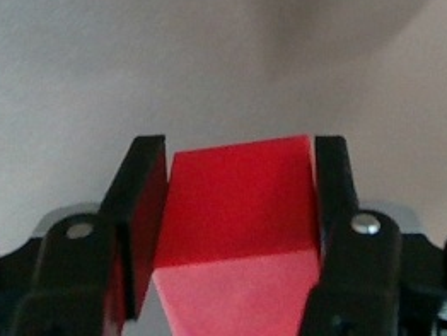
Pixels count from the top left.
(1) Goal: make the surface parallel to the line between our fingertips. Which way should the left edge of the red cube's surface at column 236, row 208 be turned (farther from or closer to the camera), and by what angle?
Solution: turn it closer to the camera by 7°
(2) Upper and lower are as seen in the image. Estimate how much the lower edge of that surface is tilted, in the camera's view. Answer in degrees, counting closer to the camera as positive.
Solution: 43
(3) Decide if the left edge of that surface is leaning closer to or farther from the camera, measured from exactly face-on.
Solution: farther
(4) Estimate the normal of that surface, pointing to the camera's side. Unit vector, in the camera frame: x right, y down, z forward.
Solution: [-0.18, -0.71, -0.68]
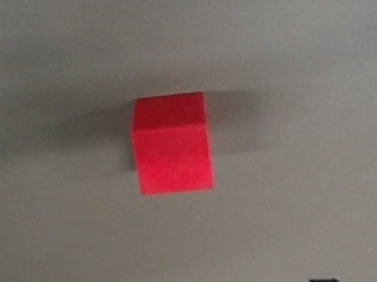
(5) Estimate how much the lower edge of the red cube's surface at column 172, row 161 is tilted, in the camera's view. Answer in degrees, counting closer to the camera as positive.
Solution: -28
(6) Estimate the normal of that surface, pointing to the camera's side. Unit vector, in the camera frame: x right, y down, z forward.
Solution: [0.02, 0.44, -0.90]
